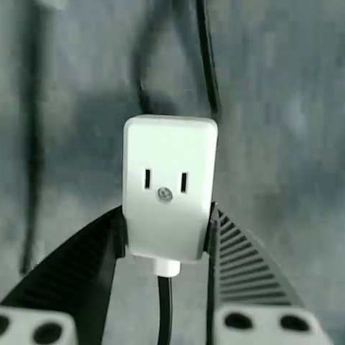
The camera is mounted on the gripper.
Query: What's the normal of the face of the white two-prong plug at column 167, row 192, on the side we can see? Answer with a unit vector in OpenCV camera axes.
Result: (-0.18, 0.35, -0.92)
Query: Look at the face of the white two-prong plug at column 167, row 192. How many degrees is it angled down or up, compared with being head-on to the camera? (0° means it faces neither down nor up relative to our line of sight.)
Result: 24 deg down.
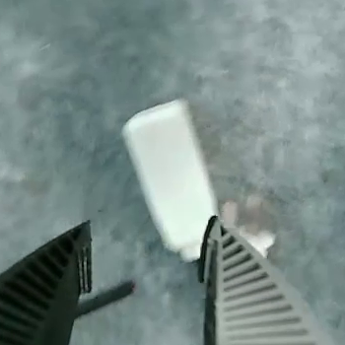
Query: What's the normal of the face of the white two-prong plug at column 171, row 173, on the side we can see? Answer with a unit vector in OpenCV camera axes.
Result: (-0.08, 0.12, -0.99)
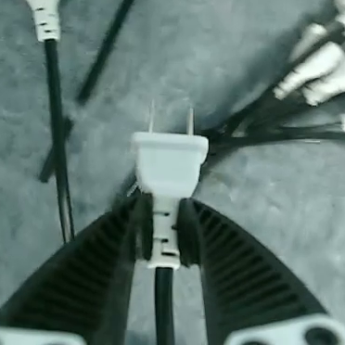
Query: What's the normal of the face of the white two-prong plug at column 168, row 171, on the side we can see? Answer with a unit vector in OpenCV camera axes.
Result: (-0.05, -0.11, -0.99)
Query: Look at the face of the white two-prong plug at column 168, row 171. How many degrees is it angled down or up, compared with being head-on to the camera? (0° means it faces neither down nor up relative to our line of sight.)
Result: 7 deg up.
